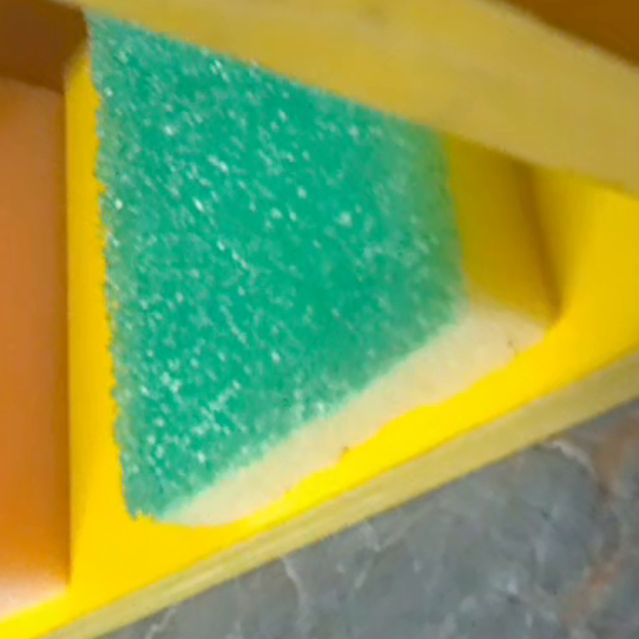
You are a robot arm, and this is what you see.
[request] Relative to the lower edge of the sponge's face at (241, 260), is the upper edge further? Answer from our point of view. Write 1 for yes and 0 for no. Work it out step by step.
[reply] Normal (right, down, forward): x=-0.77, y=-0.11, z=-0.63
Result: 1
